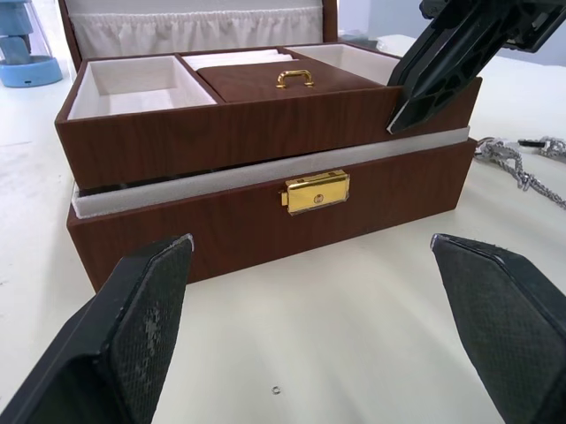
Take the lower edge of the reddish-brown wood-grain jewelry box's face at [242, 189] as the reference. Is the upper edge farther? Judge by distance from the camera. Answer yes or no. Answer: No.
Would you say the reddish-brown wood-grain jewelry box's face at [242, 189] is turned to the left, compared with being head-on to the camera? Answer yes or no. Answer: No.
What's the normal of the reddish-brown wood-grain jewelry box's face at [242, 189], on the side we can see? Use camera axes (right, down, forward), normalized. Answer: [0.36, 0.41, -0.84]
